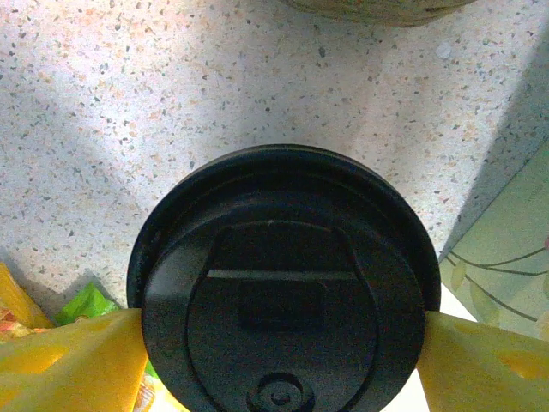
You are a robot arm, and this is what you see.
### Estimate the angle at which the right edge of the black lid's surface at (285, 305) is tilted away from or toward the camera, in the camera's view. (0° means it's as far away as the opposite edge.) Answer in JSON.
{"direction": "none", "degrees": 0}

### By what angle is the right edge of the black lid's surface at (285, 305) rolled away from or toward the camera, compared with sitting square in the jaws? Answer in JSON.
{"direction": "toward", "degrees": 1}

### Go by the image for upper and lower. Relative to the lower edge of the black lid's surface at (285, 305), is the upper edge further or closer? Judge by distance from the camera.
closer

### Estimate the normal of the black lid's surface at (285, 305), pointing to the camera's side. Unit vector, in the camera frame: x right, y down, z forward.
[-0.04, 0.26, -0.96]

